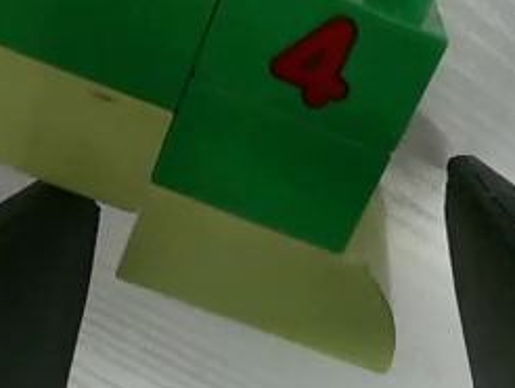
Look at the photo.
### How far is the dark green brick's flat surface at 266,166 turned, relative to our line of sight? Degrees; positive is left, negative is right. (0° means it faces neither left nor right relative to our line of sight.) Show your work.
Normal (right, down, forward): [-0.10, 0.50, -0.86]
Result: 6

